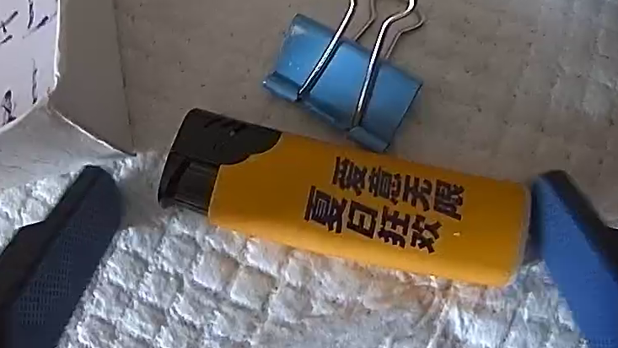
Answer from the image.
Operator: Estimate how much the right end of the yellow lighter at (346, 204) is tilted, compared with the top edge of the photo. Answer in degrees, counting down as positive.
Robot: 14
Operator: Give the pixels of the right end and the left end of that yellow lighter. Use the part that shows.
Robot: (526, 243) and (169, 151)
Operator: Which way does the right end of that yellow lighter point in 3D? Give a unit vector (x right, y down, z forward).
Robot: (0.96, 0.26, -0.08)
